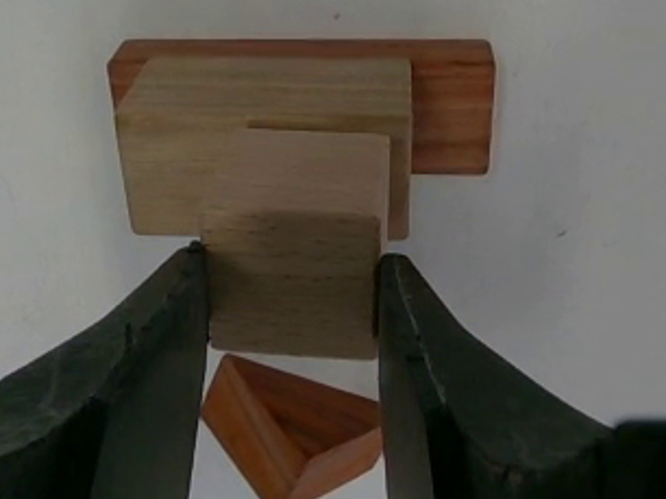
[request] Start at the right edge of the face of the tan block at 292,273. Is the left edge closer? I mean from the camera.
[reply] no
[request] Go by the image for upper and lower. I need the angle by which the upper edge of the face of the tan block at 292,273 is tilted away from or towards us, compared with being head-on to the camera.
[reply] 36 deg towards us
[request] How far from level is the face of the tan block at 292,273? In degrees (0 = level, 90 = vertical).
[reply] 3 deg
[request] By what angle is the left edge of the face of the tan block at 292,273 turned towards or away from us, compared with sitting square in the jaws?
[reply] 5 deg away from us
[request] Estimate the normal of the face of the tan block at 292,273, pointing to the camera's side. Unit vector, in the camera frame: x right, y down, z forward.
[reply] x=-0.09, y=0.56, z=-0.83
